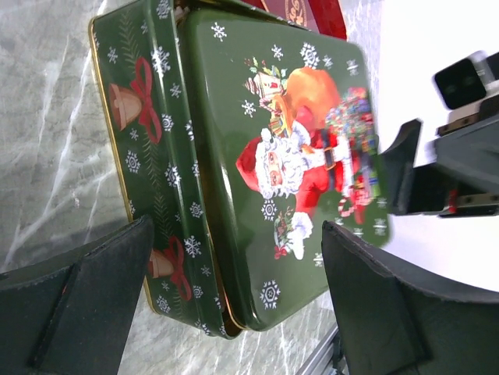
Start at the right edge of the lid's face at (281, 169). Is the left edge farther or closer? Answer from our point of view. closer
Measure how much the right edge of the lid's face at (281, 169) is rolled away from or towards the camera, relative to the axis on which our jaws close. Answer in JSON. {"direction": "away", "degrees": 44}
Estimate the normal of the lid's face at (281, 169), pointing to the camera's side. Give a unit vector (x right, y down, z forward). [0.69, -0.06, -0.72]
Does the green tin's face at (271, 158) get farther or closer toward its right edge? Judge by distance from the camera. farther
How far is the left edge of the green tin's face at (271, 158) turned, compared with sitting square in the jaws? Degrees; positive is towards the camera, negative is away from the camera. 44
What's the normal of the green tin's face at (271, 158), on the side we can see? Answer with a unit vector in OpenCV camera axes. [0.69, -0.06, -0.72]
